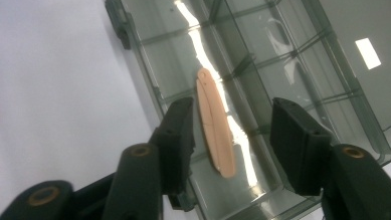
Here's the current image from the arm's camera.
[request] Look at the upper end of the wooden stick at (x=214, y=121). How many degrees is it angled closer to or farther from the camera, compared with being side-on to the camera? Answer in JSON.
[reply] {"direction": "farther", "degrees": 2}
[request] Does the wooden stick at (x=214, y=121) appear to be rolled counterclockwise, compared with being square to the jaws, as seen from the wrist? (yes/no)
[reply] yes
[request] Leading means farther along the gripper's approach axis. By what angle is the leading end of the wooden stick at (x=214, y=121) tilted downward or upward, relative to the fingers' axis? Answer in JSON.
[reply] {"direction": "up", "degrees": 64}
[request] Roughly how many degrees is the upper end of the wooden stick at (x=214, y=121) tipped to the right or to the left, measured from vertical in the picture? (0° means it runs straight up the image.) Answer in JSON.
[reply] {"direction": "left", "degrees": 14}
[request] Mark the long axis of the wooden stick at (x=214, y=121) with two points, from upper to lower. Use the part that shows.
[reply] (x=201, y=67) and (x=228, y=177)
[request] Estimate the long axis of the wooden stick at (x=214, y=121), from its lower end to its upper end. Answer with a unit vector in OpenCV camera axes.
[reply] (-0.23, -0.97, 0.10)
